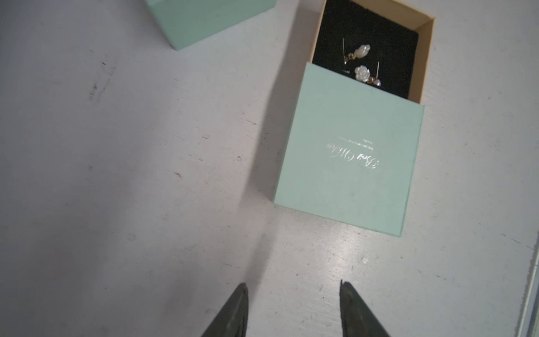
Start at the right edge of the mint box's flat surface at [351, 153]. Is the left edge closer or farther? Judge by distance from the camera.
Closer
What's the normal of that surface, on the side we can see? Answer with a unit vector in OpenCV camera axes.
(0.10, -0.06, -0.99)
